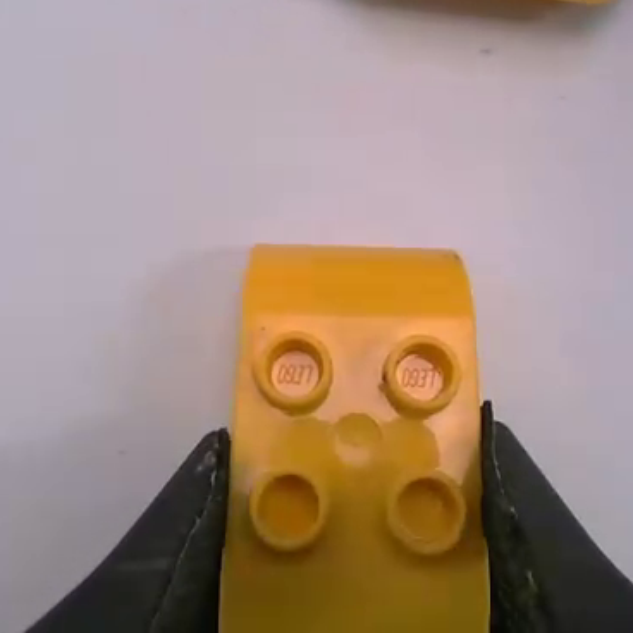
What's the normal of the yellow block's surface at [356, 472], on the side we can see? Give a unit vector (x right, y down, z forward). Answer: [-0.03, -0.20, -0.98]
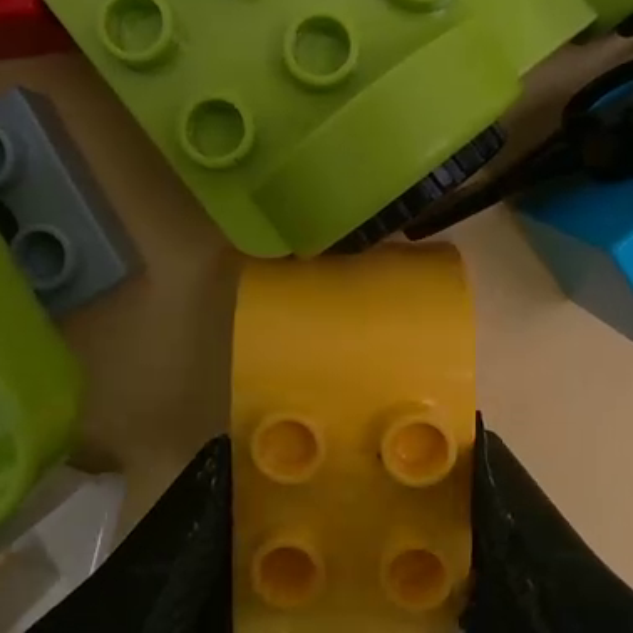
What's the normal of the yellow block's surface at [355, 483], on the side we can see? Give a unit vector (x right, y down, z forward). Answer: [-0.05, 0.12, -0.99]
